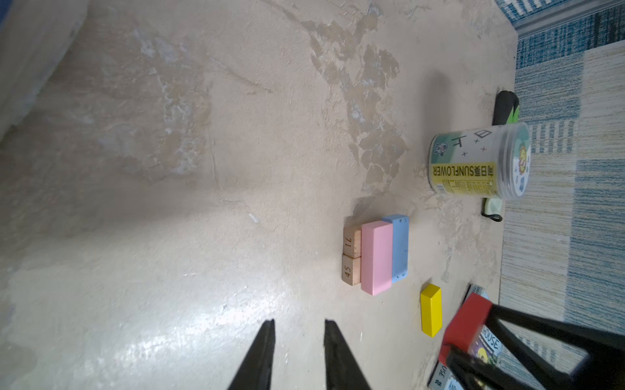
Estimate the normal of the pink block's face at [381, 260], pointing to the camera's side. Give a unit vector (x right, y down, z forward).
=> (0.60, 0.08, -0.80)
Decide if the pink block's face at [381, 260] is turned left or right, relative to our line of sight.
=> right
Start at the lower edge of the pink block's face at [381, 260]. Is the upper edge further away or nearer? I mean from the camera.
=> nearer
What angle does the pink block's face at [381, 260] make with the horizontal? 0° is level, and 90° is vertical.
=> 1°
